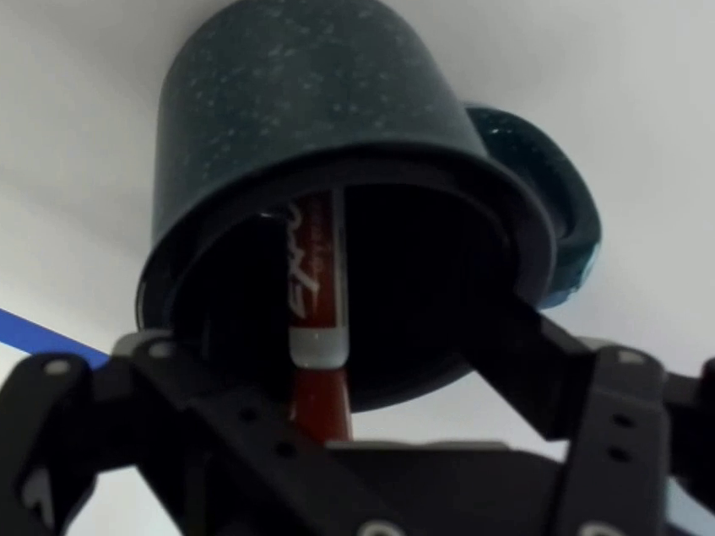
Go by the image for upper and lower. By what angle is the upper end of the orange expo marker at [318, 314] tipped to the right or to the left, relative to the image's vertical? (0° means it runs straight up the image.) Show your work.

Ends: upper [318, 194]; lower [319, 441]
Result: 0 degrees

